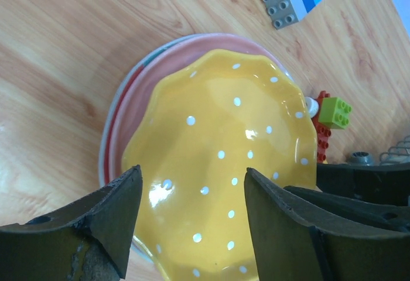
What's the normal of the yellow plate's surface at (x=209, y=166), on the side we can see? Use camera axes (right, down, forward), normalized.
x=0.55, y=0.05, z=-0.84
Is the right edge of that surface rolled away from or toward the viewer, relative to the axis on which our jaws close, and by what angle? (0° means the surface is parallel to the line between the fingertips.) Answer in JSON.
{"direction": "away", "degrees": 30}
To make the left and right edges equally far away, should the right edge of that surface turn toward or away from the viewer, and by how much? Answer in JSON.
{"turn": "toward", "degrees": 34}
